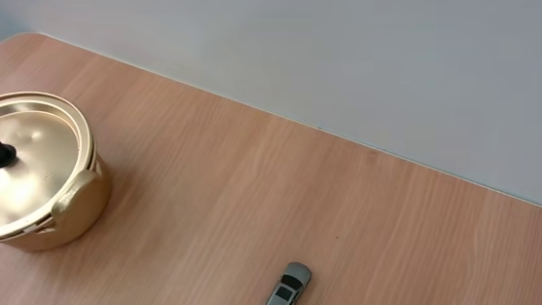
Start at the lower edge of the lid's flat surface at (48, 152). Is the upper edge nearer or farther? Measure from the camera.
farther
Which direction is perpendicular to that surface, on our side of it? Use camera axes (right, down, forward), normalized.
(-0.06, -0.62, -0.78)
